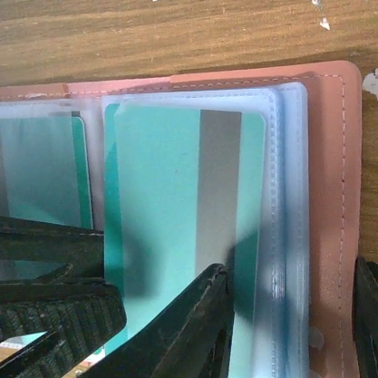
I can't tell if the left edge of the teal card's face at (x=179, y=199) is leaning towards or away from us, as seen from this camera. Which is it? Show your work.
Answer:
Normal (right, down, forward): x=-0.59, y=0.18, z=-0.79
Result: away
